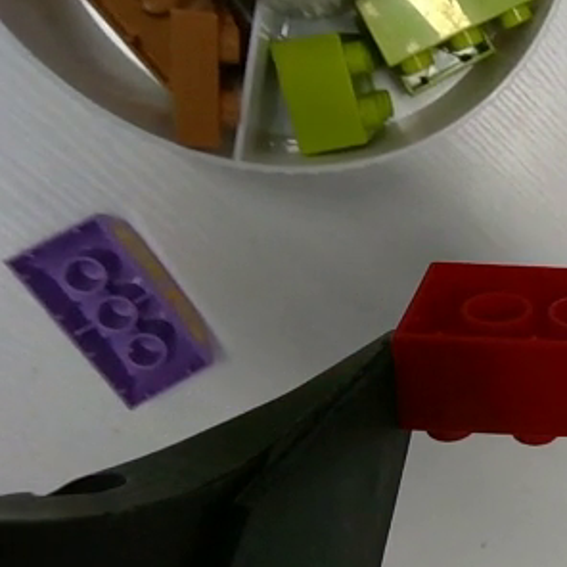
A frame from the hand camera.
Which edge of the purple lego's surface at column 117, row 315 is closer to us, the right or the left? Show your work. Normal (right, down, forward): x=-0.11, y=0.21, z=-0.97
Result: the right edge
